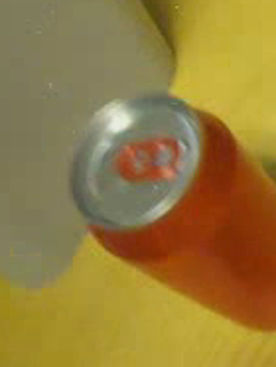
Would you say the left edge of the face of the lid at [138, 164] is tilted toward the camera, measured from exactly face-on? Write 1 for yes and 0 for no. 0
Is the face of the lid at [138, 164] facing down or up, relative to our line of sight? up
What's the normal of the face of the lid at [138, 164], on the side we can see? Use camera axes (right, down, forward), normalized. [-0.52, -0.39, -0.76]
